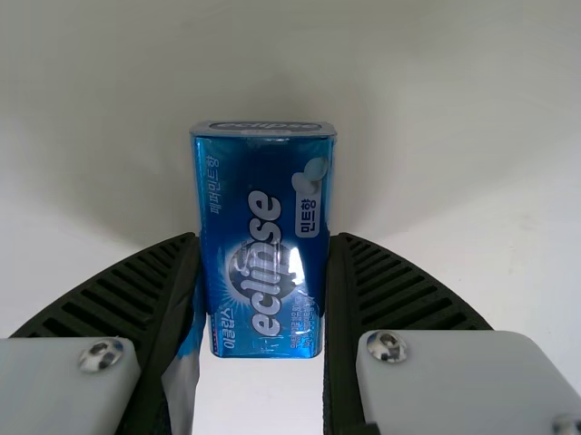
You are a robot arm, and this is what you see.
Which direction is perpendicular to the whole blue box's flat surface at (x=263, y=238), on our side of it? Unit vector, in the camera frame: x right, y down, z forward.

x=0.01, y=0.38, z=-0.93

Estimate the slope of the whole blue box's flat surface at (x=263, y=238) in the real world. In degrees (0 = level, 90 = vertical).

7°

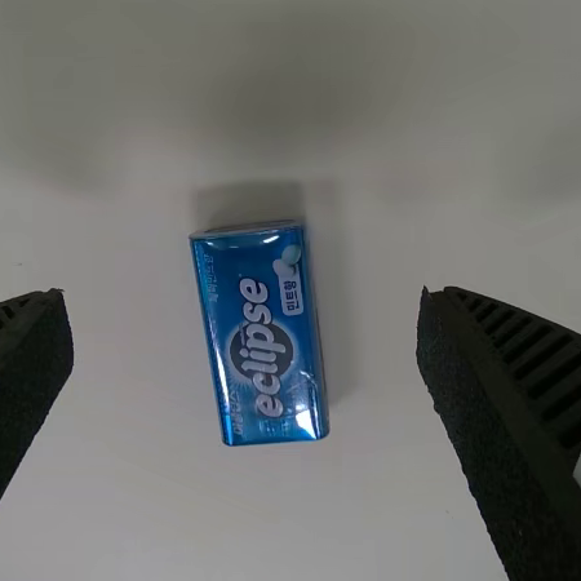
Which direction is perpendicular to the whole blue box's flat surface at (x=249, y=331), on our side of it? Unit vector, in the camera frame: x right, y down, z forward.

x=-0.02, y=0.23, z=-0.97

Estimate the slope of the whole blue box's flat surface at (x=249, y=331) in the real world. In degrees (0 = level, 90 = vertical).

1°

